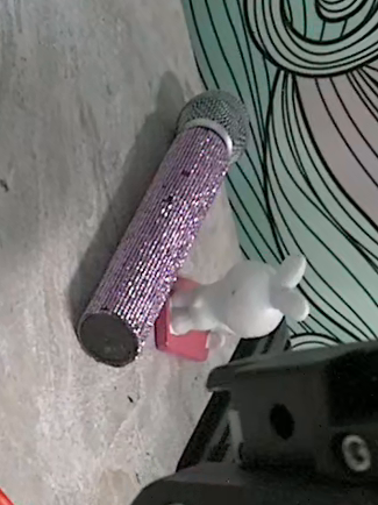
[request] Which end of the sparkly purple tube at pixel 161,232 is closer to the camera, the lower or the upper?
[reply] Lower
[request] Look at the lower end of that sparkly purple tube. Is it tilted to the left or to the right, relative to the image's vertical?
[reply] Left
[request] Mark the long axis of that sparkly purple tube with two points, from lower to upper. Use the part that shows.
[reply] 97,358 and 231,94
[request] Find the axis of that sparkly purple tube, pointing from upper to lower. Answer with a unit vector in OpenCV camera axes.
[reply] (-0.28, 0.58, -0.77)
